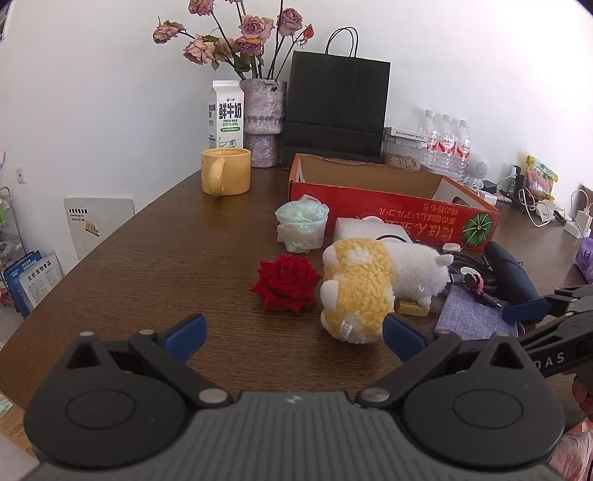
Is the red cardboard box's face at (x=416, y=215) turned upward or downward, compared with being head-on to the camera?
Down.
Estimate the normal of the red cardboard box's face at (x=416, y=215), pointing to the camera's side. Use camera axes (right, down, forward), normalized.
(-0.03, 0.48, -0.88)
